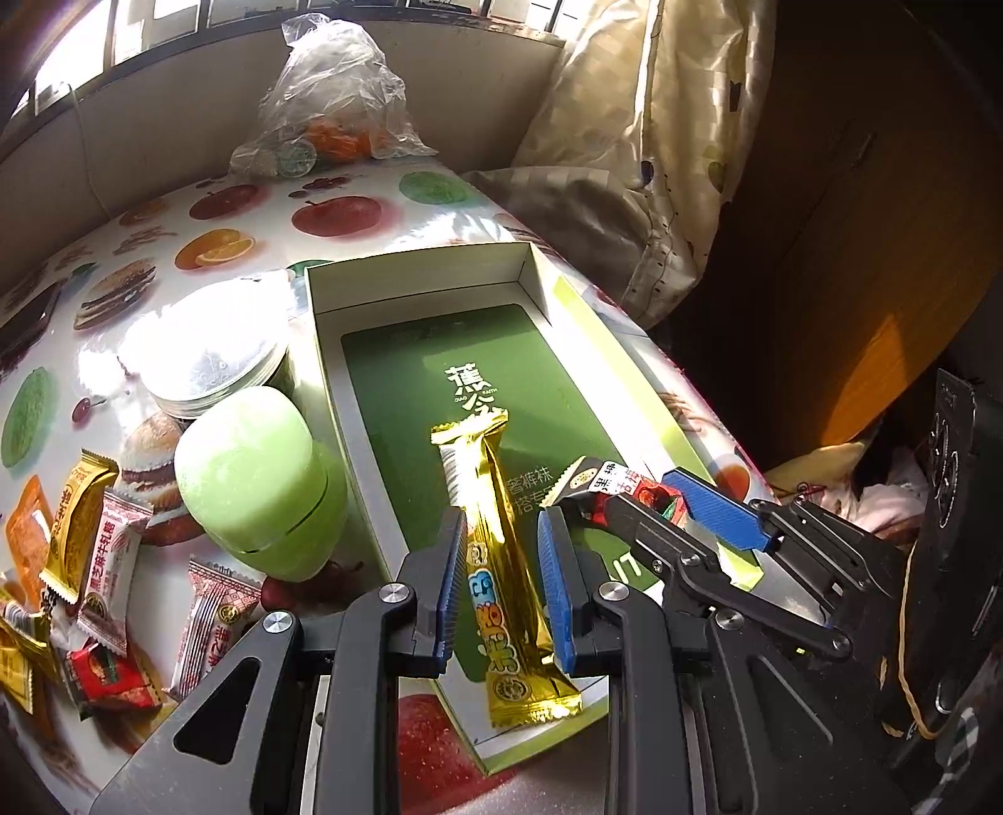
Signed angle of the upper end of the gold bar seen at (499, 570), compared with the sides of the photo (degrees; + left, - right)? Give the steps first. Ends: upper (463, 411); lower (538, 726)
Result: 13
